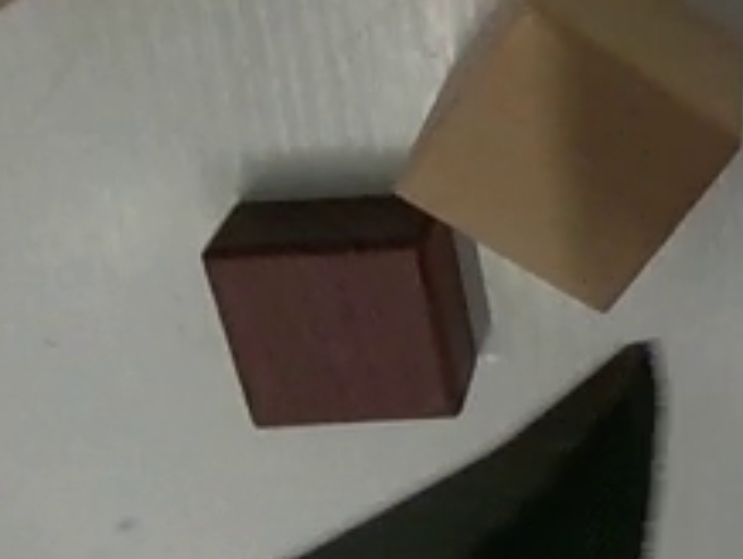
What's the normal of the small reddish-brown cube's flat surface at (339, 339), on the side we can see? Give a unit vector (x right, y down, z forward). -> (-0.24, 0.54, -0.80)
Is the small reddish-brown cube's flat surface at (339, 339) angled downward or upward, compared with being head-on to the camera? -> down
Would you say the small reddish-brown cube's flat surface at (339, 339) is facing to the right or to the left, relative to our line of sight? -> left
